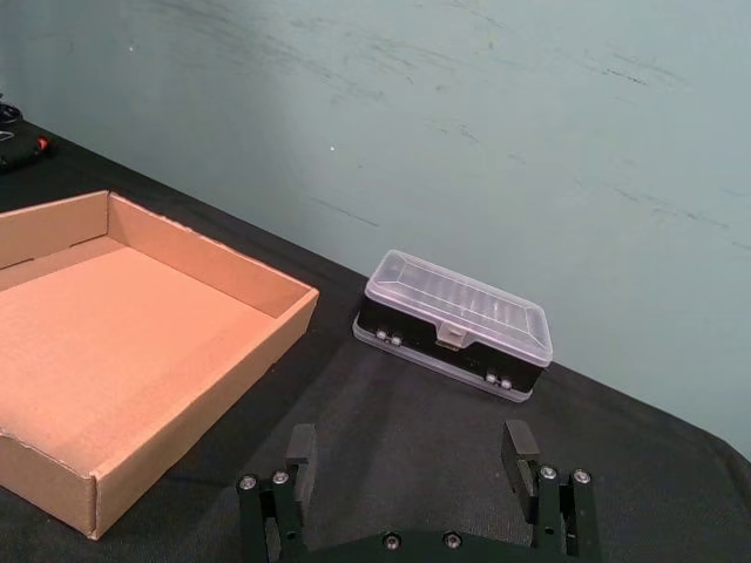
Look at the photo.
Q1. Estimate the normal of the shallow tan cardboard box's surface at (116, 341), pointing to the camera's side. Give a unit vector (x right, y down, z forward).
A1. x=0.31, y=-0.84, z=-0.45

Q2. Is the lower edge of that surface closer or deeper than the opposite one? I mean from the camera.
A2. closer

